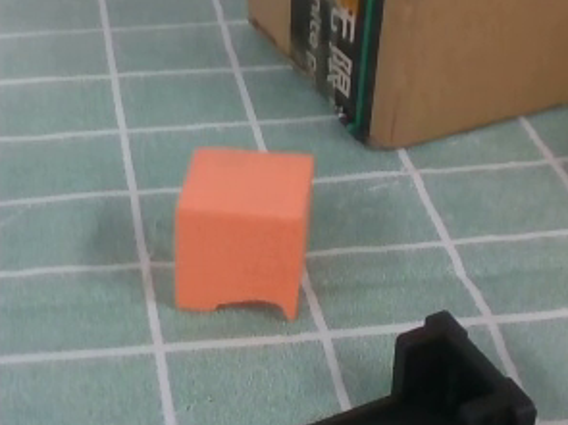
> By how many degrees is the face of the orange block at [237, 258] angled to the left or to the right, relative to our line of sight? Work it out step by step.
Normal (right, down, forward): (-0.05, 0.55, -0.83)
Result: 6° left.
